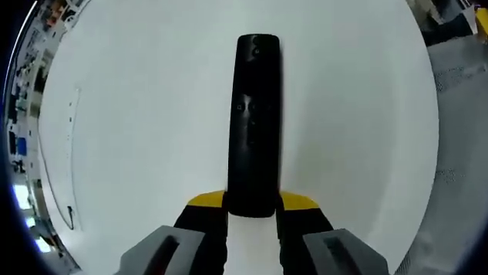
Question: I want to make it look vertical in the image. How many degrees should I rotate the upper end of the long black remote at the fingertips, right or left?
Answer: Turn it 2° left

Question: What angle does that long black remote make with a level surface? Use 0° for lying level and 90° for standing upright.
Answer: 1°

